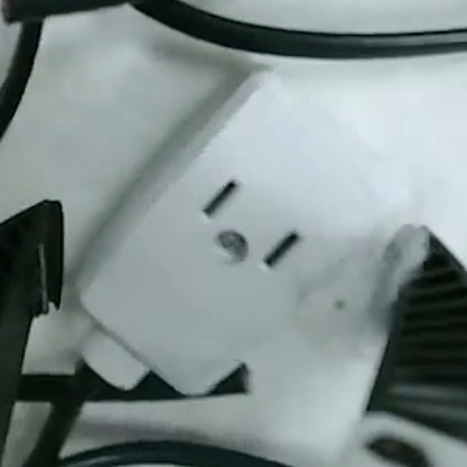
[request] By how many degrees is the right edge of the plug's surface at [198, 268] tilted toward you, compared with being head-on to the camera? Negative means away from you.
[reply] -6
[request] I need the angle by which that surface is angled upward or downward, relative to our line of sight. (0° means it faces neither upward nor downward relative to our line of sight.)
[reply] Downward by 21 degrees
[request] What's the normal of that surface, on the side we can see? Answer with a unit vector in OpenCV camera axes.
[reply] [0.15, 0.31, -0.94]
